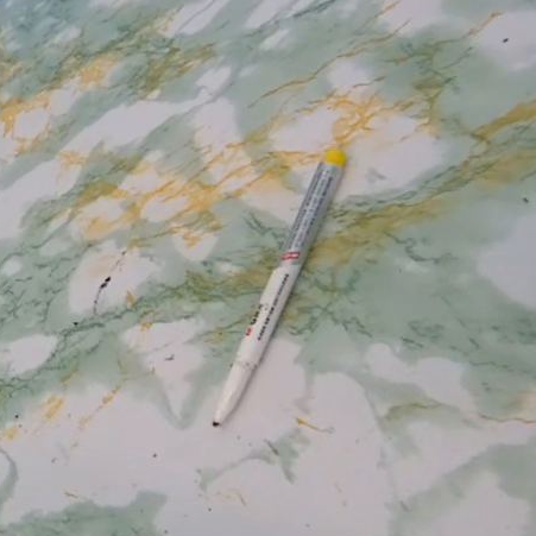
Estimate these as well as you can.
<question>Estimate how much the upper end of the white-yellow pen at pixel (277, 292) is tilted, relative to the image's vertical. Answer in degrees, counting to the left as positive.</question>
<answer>-24</answer>
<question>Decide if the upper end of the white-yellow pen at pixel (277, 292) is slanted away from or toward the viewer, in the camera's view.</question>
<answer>Away from the viewer</answer>
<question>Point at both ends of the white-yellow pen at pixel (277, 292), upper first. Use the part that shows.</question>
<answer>(339, 151) and (218, 427)</answer>
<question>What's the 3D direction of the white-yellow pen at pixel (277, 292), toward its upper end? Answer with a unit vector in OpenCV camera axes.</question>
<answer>x=0.39, y=-0.90, z=0.21</answer>
